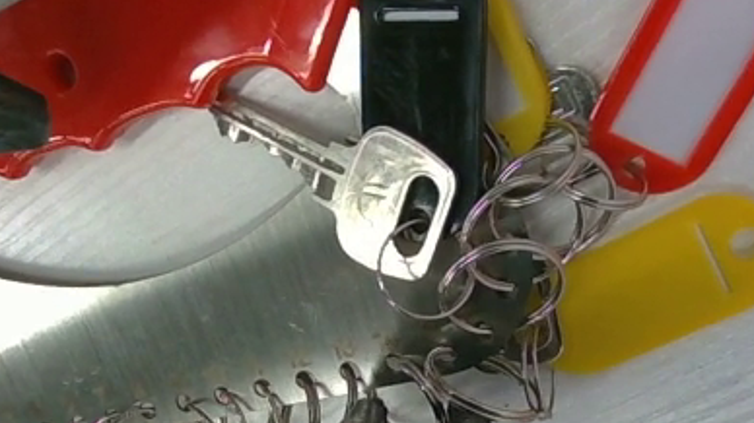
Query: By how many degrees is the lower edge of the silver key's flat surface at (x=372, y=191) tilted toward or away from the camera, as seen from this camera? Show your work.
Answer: Normal (right, down, forward): (-0.53, 0.12, -0.84)
Result: 7° away
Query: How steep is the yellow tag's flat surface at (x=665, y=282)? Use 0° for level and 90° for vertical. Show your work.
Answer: Normal (right, down, forward): (-0.28, 0.22, -0.93)
Up: (-0.28, 0.26, -0.93)
Result: 2°
